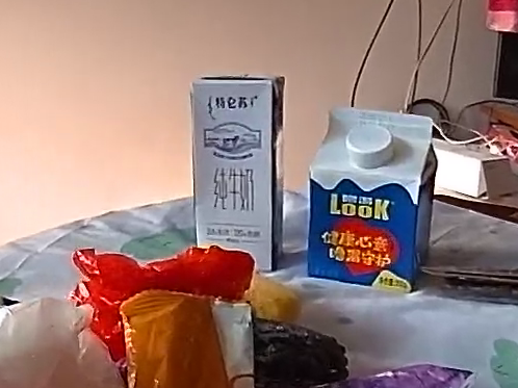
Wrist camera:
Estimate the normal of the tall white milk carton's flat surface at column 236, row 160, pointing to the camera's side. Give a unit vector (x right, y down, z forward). (-0.23, 0.27, -0.93)
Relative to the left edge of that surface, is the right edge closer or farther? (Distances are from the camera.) closer
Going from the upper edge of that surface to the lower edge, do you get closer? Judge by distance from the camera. no
